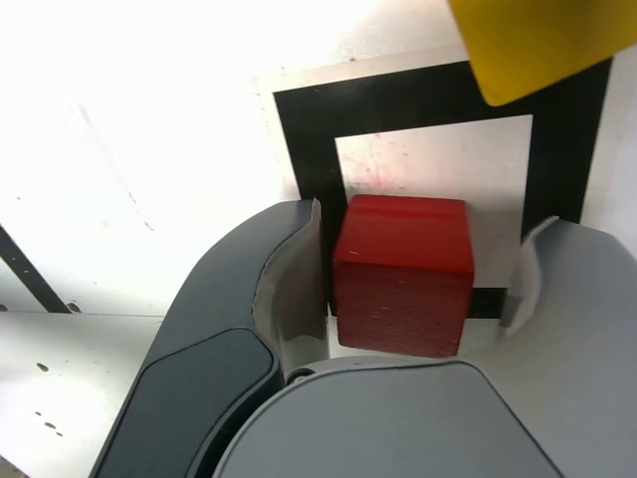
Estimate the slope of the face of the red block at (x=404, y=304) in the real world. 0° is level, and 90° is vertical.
6 degrees
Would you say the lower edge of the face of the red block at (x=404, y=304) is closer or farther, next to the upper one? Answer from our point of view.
Farther
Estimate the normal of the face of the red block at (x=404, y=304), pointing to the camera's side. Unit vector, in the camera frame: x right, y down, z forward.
(-0.26, 0.50, -0.82)
